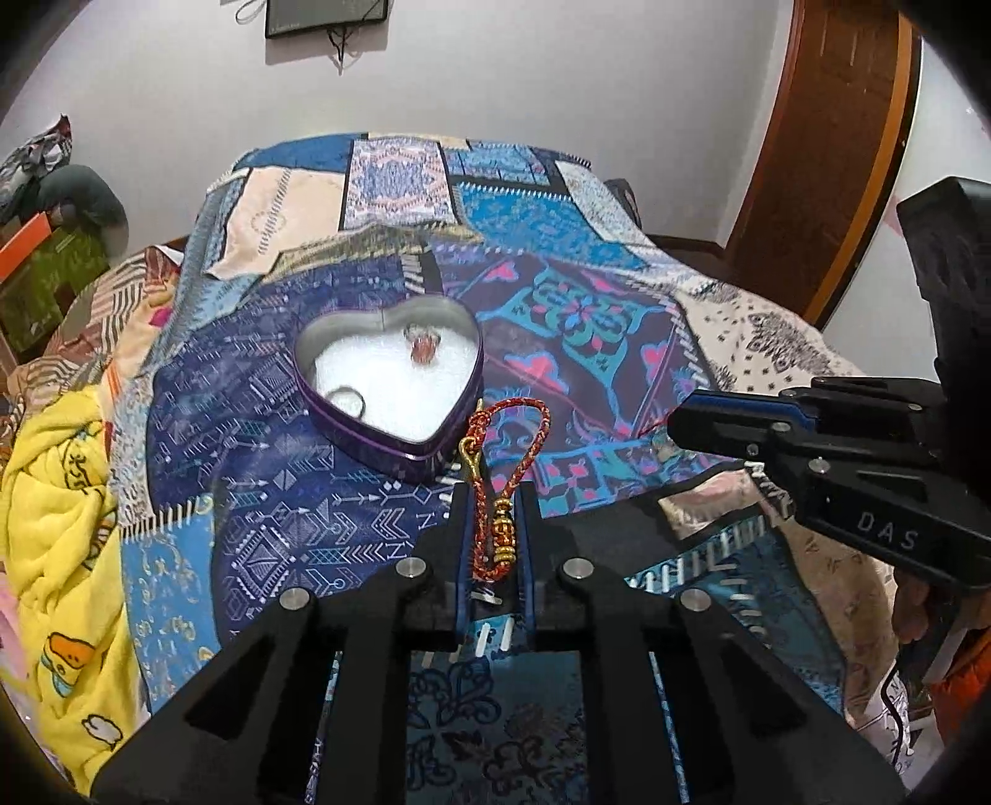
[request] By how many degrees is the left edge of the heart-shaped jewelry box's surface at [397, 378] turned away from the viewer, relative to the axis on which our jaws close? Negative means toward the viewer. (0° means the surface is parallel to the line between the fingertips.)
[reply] -2
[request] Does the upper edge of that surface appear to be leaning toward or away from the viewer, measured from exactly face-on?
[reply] away
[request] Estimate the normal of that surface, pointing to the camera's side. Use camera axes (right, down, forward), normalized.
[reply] (0.05, -0.63, -0.78)
